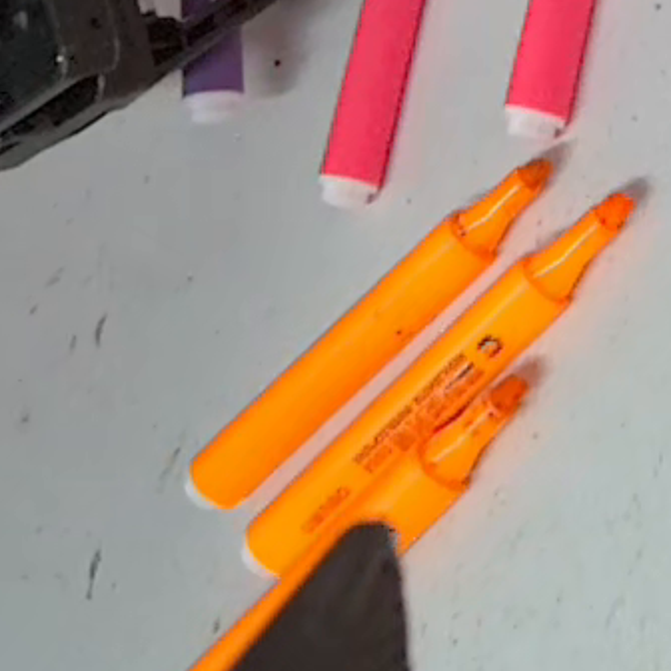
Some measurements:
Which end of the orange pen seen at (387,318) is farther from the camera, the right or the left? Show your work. Ends: left (197,501); right (553,158)
Axis, right to left (right, down, forward): [-0.61, 0.55, 0.57]
Result: Left.
